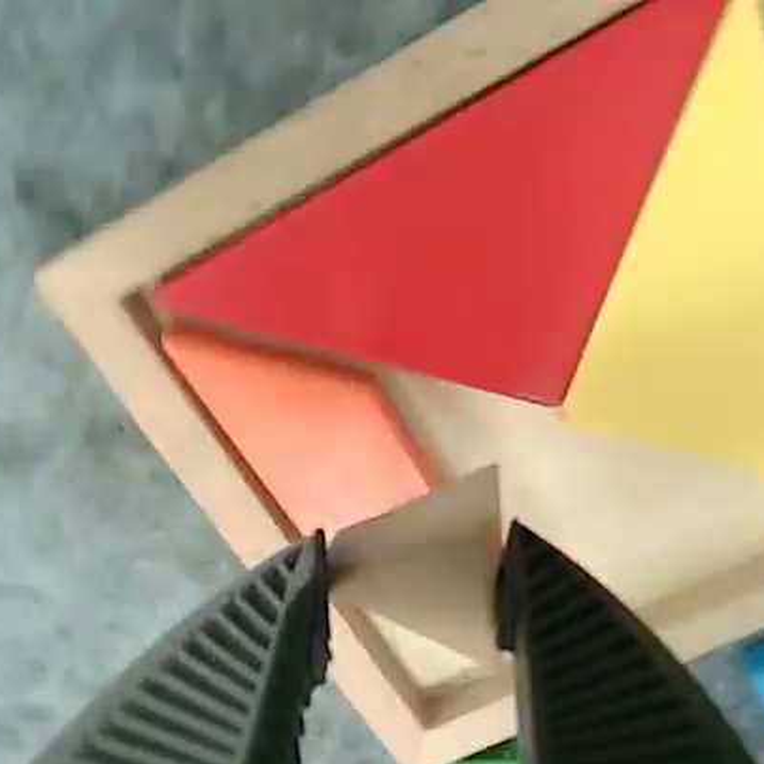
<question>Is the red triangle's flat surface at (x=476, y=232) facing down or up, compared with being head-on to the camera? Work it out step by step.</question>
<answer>Normal (right, down, forward): [-0.02, 0.36, -0.93]
Result: Down.</answer>
